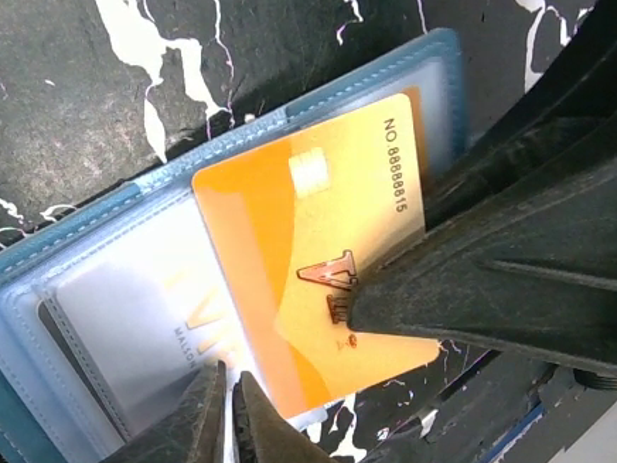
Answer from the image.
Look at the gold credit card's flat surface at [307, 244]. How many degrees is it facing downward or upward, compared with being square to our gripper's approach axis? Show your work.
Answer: Normal (right, down, forward): x=0.36, y=0.36, z=-0.86
Fingers: x=-0.08, y=-0.67, z=0.74
Result: Upward by 20 degrees
